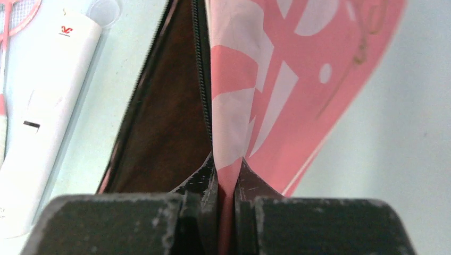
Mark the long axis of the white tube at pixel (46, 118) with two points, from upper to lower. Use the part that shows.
(80, 13) and (7, 238)

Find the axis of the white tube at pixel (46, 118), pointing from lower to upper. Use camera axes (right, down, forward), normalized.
[0.21, -0.97, 0.13]

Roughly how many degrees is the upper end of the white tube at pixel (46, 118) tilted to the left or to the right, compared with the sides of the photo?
Right by 18°

